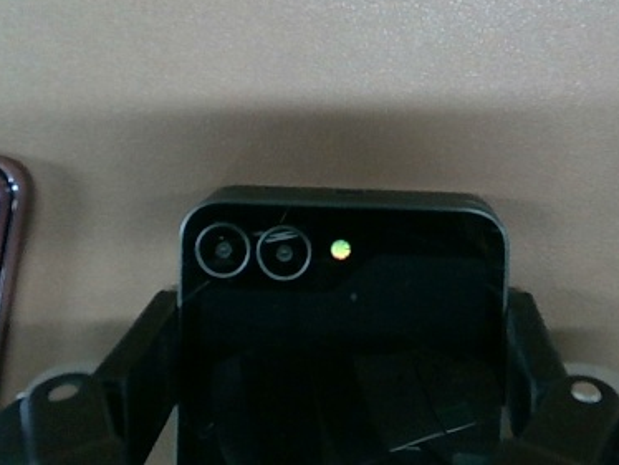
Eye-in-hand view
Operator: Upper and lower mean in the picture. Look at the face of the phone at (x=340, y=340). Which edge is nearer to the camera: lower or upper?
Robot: Upper
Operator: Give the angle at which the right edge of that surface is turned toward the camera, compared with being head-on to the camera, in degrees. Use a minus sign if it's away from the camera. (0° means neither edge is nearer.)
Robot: 4
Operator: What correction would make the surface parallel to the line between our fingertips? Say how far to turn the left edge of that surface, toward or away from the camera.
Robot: 0 degrees
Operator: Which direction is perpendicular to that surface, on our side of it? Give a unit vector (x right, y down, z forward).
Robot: x=-0.11, y=0.25, z=-0.96
